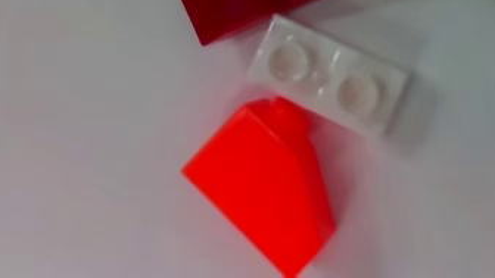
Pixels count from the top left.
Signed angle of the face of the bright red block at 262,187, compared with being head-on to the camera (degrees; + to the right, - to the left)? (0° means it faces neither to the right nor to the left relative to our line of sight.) -12
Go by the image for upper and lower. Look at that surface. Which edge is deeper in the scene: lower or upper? The lower edge.
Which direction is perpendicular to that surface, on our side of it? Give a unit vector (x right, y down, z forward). x=-0.23, y=0.12, z=-0.97
